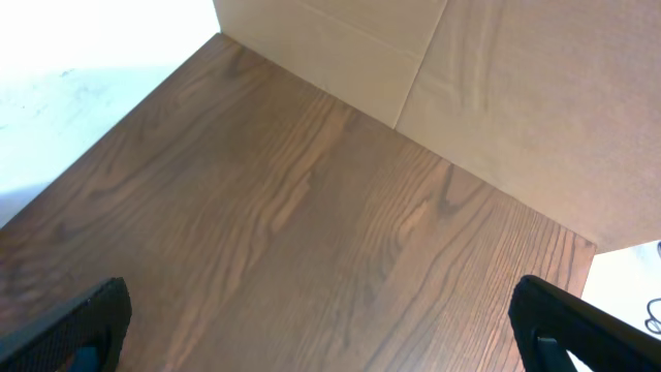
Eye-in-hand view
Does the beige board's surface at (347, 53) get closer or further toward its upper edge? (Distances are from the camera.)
closer
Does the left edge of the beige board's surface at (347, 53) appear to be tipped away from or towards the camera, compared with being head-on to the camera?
away from the camera
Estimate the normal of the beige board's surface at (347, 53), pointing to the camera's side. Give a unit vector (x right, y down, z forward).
(-0.56, 0.75, -0.35)
